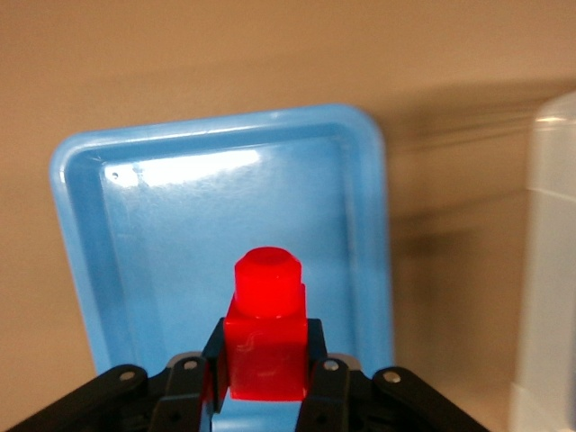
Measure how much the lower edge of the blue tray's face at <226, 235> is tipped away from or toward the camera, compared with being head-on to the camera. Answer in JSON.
{"direction": "away", "degrees": 15}
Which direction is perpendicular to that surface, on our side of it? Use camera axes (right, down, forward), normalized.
x=-0.03, y=0.21, z=-0.98
